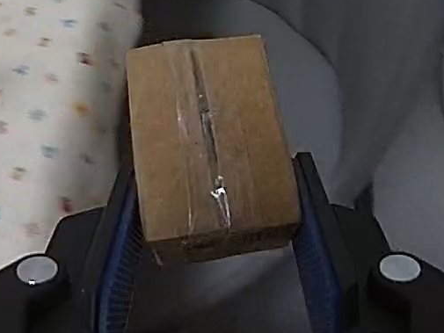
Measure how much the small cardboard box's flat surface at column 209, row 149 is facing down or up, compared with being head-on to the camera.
up by 25 degrees
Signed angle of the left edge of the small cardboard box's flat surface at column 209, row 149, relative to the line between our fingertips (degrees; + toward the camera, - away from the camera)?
-2
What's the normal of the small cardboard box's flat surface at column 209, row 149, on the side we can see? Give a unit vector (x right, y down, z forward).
x=-0.01, y=-0.40, z=-0.92
